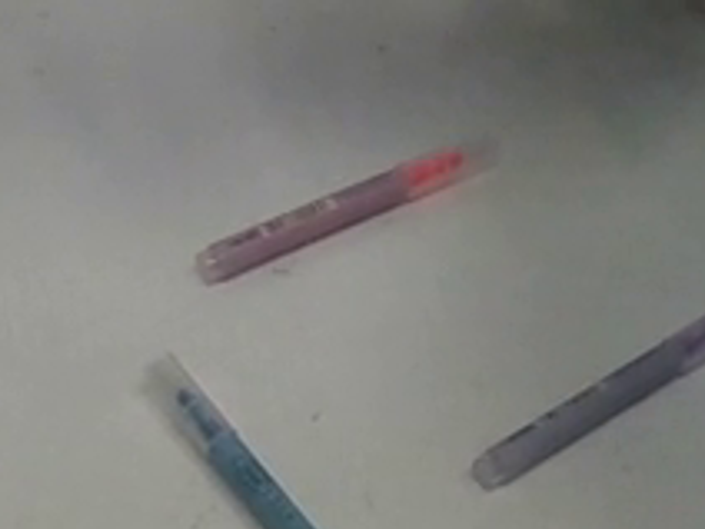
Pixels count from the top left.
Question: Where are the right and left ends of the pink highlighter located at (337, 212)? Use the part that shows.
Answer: (483, 151) and (198, 270)

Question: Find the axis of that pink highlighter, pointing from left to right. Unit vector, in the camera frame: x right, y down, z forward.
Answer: (0.83, -0.32, 0.45)

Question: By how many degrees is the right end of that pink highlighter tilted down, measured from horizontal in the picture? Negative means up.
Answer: -23

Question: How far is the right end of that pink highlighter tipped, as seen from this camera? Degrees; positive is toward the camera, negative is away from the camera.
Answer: -27

